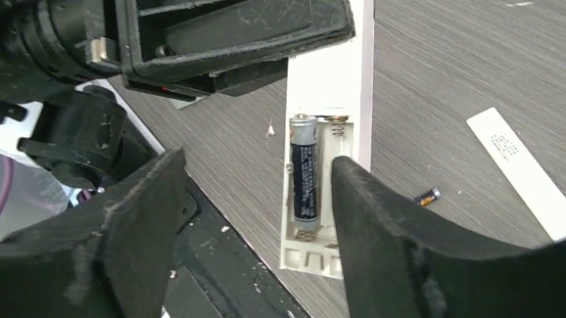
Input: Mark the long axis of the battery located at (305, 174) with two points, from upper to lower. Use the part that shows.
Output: (301, 114) and (308, 236)
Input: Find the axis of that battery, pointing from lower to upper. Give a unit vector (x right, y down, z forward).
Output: (-0.05, -1.00, -0.08)
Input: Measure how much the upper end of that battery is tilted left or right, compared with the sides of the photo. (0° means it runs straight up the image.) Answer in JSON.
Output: {"direction": "left", "degrees": 3}
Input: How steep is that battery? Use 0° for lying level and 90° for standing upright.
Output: 25°
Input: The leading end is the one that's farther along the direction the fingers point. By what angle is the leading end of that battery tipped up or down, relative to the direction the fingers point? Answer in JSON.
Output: {"direction": "up", "degrees": 38}
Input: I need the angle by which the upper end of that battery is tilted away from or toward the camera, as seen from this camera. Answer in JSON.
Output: {"direction": "toward", "degrees": 7}
